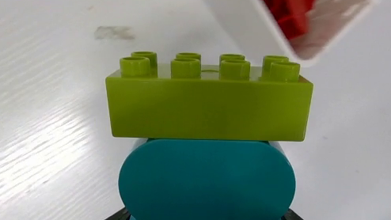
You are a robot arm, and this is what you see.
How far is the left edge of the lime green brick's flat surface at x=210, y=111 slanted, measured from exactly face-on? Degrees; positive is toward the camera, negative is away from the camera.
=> -1
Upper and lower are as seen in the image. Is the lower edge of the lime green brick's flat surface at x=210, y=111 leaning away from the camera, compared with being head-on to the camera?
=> Yes
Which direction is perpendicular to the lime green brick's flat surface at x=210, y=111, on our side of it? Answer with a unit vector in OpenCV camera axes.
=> [-0.06, 0.26, -0.96]
